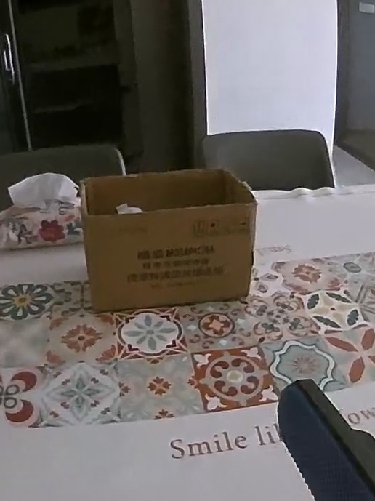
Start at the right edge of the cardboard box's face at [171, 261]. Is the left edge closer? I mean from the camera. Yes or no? yes
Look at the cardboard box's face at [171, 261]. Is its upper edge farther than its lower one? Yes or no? no
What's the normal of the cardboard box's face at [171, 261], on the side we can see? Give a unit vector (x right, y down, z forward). (0.19, 0.51, -0.84)
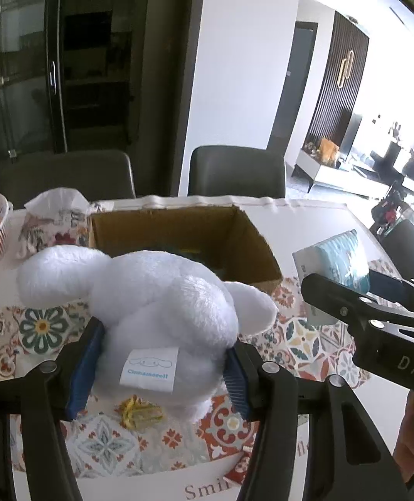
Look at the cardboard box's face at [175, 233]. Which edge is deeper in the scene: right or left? right
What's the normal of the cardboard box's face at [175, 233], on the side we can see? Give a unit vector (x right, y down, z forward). (0.32, 0.70, -0.65)
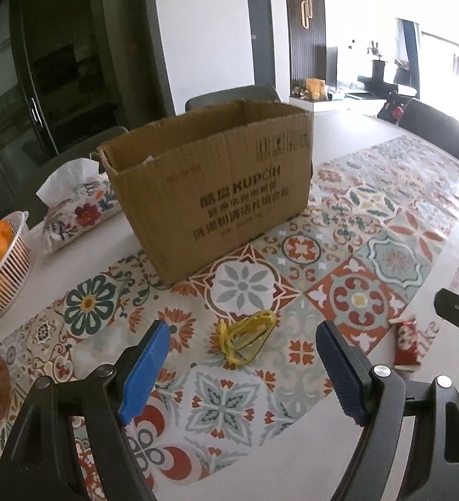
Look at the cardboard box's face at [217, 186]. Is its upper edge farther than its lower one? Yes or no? no
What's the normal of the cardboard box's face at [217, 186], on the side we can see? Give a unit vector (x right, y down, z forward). (0.54, 0.58, -0.61)
